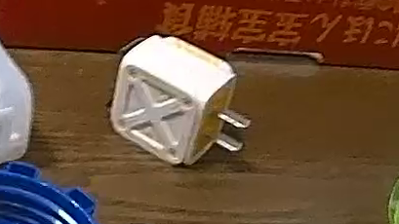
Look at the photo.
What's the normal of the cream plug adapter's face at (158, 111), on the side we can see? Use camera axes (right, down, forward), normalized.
[-0.49, 0.41, -0.77]

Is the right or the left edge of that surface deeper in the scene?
Left.

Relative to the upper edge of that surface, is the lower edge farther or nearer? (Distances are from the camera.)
Farther.

